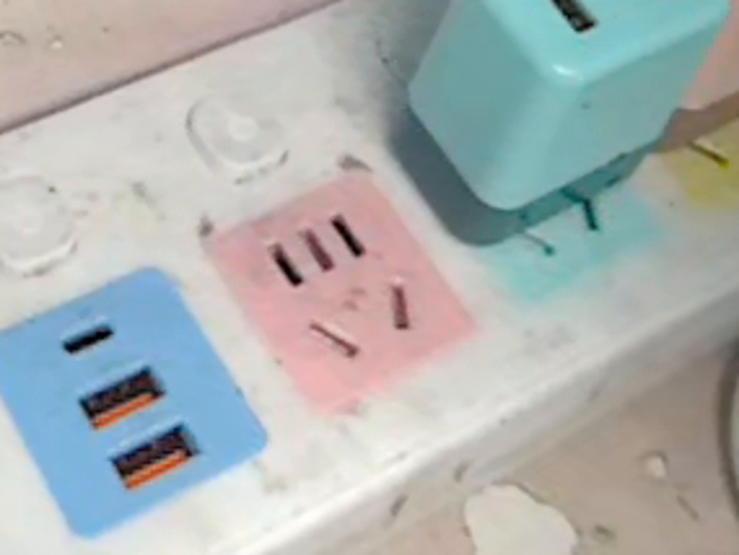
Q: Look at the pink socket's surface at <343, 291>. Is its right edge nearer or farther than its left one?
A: farther
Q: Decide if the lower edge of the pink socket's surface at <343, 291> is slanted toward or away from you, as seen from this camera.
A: toward
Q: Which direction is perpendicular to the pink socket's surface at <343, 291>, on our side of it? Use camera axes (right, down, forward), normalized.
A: x=0.24, y=-0.55, z=-0.80
